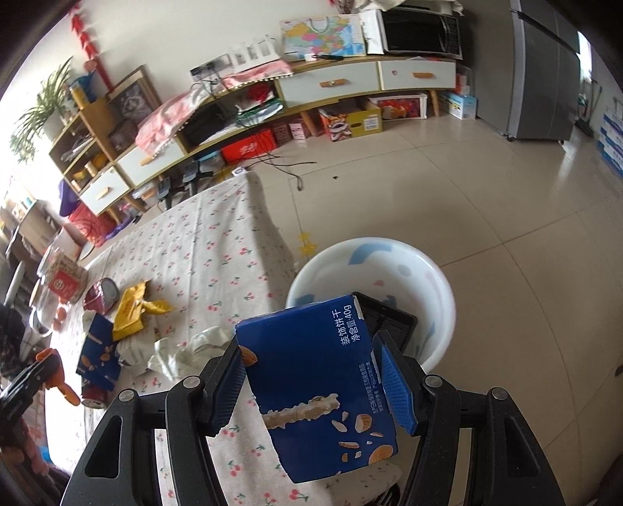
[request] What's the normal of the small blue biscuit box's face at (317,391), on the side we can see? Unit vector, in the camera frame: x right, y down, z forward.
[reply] x=0.01, y=-0.33, z=-0.95
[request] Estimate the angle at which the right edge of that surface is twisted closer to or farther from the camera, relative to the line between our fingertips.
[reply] Farther from the camera by 1 deg.
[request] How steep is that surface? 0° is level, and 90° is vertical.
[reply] 23 deg.
